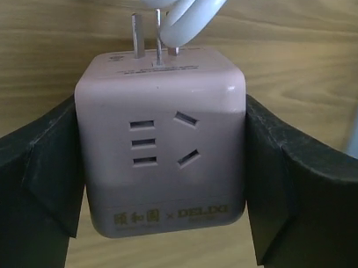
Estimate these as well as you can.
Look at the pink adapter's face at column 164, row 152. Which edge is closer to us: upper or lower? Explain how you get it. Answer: Normal (right, down, forward): [0.10, 0.38, -0.92]
Result: Upper
